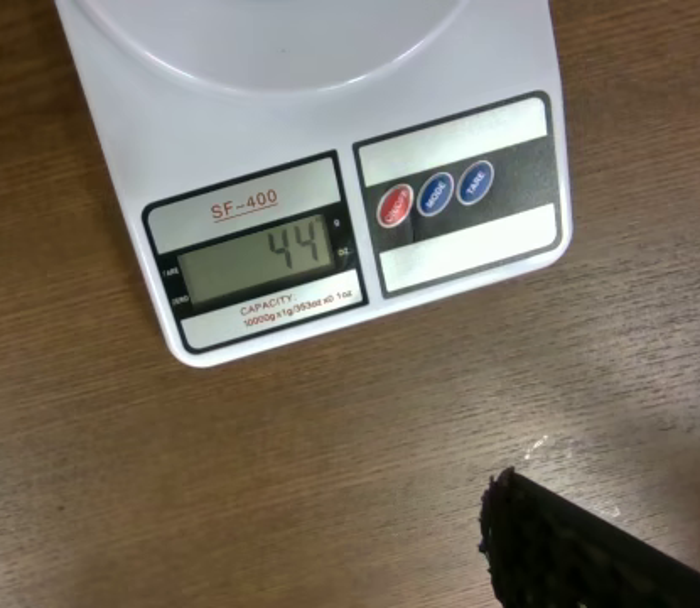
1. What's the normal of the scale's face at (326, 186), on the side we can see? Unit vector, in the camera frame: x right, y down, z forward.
[0.27, 0.27, -0.92]
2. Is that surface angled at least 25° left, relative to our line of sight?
No.
